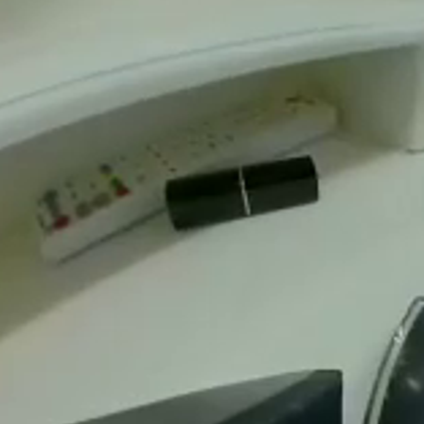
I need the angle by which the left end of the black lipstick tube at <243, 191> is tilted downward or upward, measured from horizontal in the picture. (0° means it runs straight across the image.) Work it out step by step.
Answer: Ends: left <166, 207>; right <316, 176>
Result: 12 degrees downward
